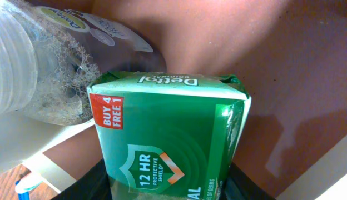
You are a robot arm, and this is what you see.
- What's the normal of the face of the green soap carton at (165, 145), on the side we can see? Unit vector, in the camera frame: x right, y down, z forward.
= [-0.06, 0.35, -0.94]
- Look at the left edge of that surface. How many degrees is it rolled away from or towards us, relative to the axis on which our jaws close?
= Away from us by 5°.
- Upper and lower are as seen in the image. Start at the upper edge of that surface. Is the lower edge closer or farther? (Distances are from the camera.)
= Farther.
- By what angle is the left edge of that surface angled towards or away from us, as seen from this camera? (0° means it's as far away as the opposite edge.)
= Away from us by 7°.
